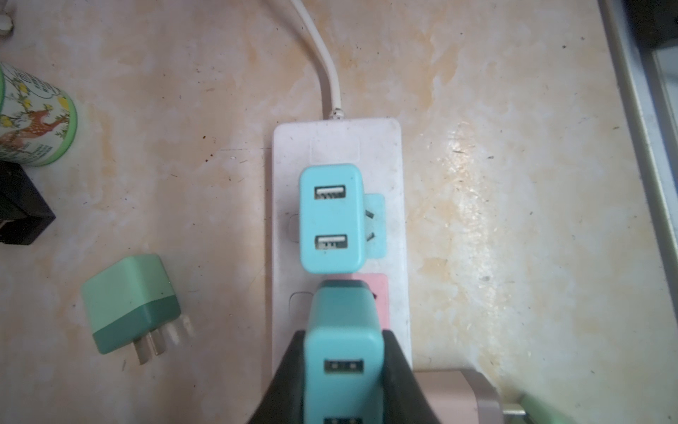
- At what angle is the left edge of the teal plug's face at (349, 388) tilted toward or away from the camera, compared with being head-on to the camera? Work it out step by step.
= Normal (right, down, forward): (-0.04, 0.00, -1.00)
Result: 0°
